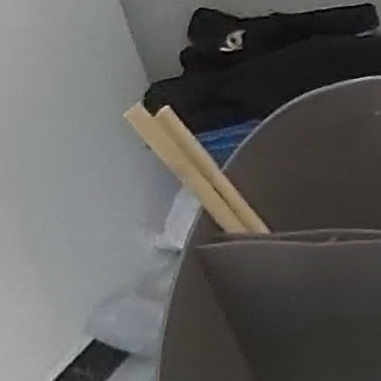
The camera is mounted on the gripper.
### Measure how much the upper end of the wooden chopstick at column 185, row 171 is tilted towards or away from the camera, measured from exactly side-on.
5° away.

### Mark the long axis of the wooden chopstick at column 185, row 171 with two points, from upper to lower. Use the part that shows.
column 129, row 107 and column 242, row 235

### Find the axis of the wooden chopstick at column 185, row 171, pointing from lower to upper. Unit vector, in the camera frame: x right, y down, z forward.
[-0.67, -0.74, 0.06]

